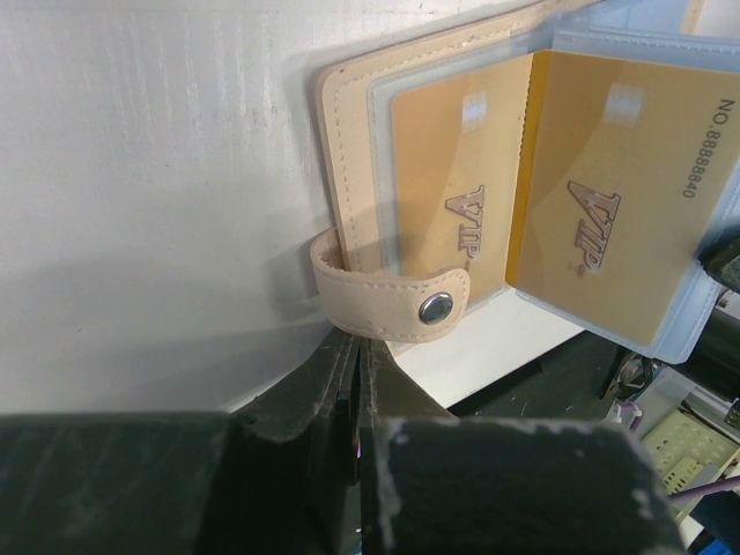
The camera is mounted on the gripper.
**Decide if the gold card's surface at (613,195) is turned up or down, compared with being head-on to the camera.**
Down

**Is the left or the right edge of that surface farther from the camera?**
The left edge

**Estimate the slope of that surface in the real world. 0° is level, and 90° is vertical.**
80 deg

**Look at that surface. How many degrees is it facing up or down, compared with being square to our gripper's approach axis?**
8 deg up

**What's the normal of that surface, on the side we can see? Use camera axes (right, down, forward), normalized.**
x=-0.72, y=0.47, z=-0.51

